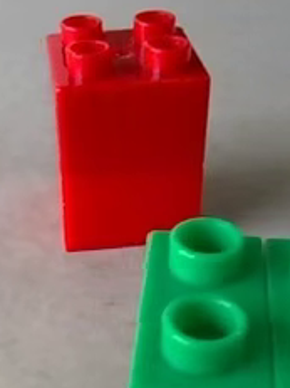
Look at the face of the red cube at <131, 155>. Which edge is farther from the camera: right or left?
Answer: The right edge
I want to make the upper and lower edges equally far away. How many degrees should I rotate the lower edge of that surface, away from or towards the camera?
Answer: Turn it 20 degrees towards the camera
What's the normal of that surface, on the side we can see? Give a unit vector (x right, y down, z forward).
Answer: [0.21, 0.38, -0.90]
